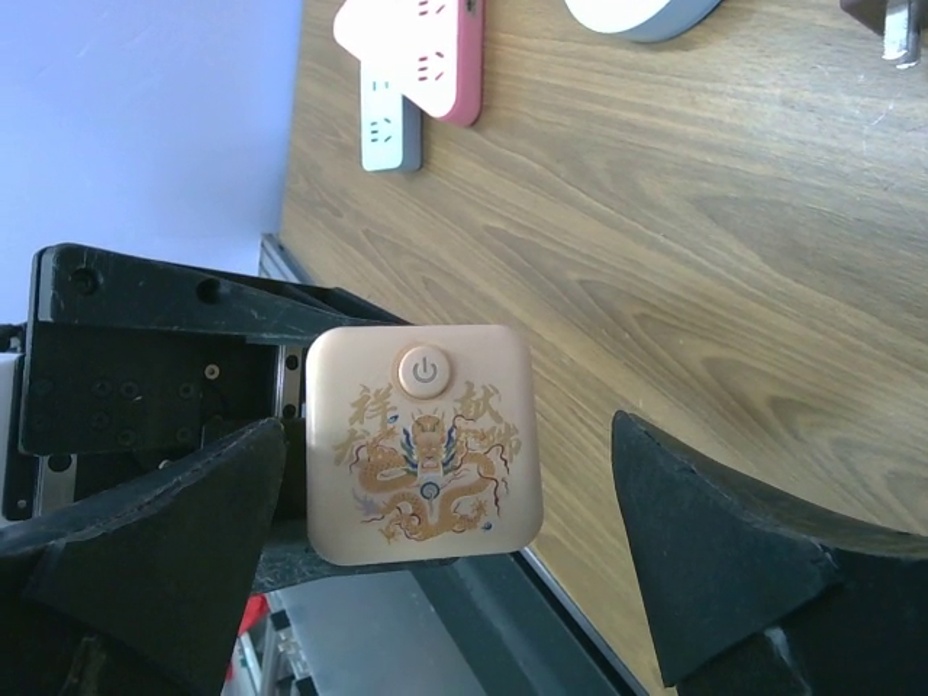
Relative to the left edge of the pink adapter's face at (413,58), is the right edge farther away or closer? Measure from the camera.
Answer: Closer.
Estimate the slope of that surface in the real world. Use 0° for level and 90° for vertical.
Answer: 20°.
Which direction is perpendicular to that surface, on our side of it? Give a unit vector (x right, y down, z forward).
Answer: x=-0.57, y=0.11, z=-0.82
